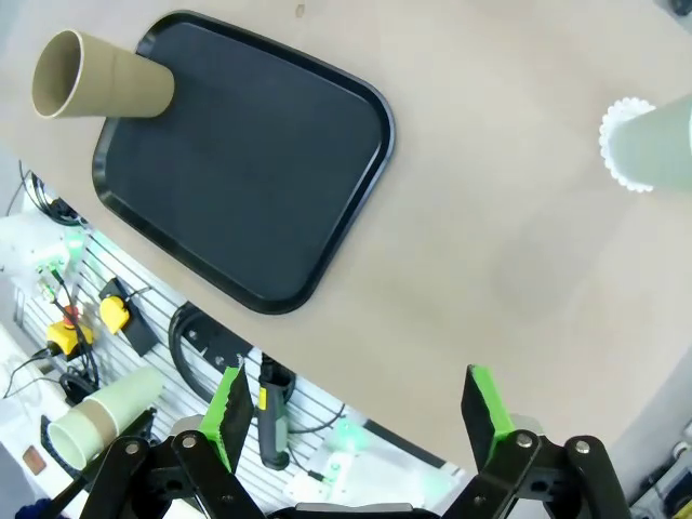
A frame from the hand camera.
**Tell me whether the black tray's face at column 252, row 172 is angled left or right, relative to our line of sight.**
Left.

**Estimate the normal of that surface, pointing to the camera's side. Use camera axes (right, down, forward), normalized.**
(-0.21, 0.21, -0.96)

